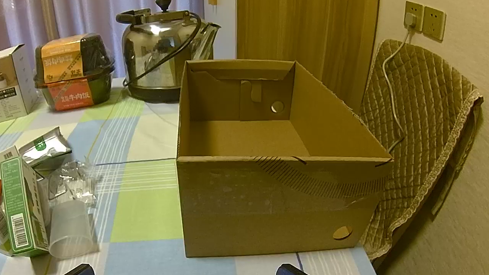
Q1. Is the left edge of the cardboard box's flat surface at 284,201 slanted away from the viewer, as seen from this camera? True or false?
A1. false

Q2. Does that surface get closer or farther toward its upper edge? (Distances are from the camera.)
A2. closer

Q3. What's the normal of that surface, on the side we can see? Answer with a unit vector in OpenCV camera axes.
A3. x=0.13, y=0.49, z=-0.86

